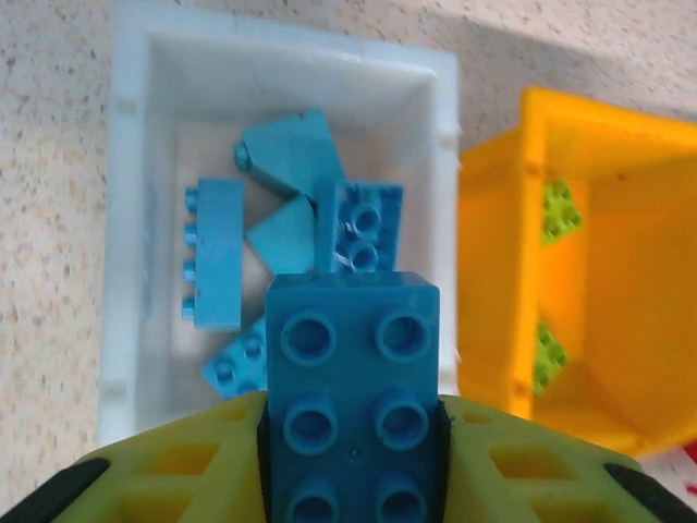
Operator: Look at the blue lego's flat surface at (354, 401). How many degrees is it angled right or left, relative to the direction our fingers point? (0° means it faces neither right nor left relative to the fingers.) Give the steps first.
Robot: Normal (right, down, forward): x=0.08, y=0.05, z=-1.00
Fingers: x=0.02, y=-0.46, z=0.89
Result: 6° right
